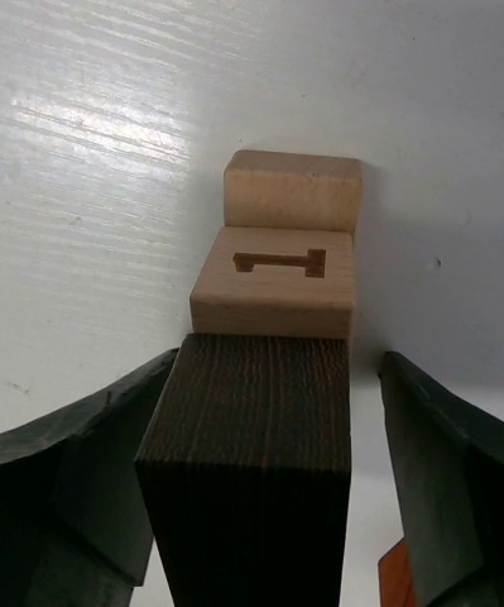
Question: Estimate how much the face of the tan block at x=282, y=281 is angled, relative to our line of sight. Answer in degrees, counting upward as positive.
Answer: 59

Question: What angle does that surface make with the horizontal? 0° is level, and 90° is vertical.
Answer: 90°

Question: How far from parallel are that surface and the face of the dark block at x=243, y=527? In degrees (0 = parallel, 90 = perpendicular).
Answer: 87°

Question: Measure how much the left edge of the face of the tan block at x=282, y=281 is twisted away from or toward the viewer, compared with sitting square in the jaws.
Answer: 2° toward

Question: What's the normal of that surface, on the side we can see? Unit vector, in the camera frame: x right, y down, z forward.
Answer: x=-0.02, y=-0.83, z=-0.56

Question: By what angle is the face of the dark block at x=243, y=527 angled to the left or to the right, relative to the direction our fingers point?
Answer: 4° left

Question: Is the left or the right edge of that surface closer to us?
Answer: right

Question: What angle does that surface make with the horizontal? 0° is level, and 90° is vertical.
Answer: 2°

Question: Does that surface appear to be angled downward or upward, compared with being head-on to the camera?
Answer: down

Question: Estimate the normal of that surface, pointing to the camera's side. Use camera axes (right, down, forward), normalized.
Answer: x=-0.15, y=0.51, z=-0.84

